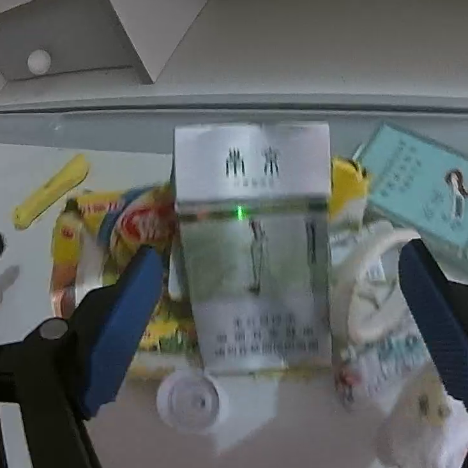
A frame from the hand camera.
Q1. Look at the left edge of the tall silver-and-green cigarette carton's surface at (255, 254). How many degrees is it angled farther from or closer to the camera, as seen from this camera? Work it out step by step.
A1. Normal (right, down, forward): x=0.02, y=0.34, z=-0.94
Result: Closer to the camera by 5°

